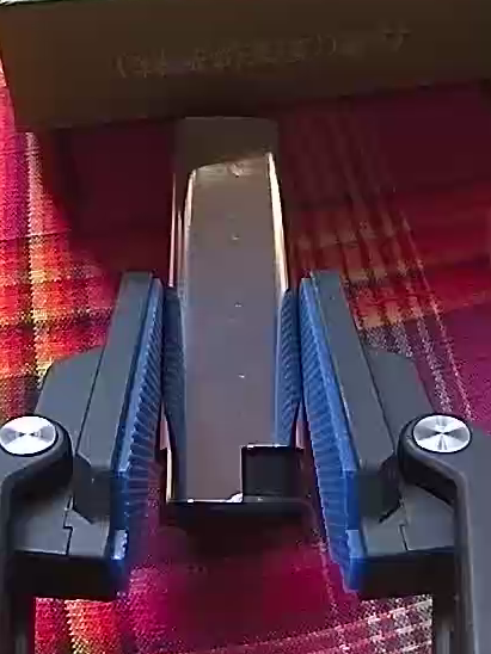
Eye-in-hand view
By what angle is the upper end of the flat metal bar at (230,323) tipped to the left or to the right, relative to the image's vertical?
Left by 1 deg.

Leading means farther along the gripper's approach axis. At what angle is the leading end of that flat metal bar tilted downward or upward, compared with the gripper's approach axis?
Up by 37 deg.

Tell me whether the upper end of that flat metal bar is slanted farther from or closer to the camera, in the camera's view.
Farther.

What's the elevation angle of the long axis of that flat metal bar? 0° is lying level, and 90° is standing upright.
1 deg.

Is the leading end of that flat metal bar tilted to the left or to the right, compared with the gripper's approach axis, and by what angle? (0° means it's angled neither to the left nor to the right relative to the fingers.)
0 deg.

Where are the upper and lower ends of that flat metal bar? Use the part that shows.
(227,118) and (233,526)

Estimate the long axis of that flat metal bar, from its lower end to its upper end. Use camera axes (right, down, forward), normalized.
[-0.02, -0.93, 0.36]

